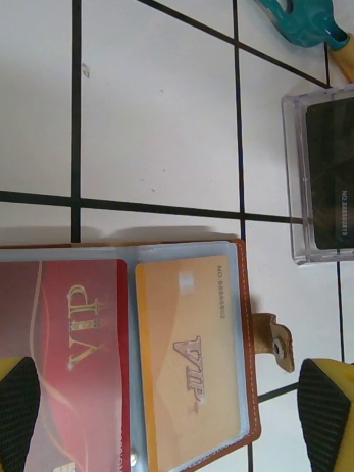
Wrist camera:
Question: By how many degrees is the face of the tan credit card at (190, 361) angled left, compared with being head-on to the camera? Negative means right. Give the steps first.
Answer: Normal (right, down, forward): x=0.66, y=-0.05, z=-0.75
Result: -44

